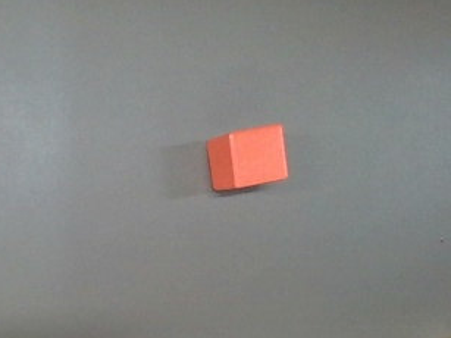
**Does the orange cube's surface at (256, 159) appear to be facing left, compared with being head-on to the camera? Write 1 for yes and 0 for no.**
0

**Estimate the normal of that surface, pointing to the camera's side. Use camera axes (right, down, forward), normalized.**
[0.38, -0.08, -0.92]

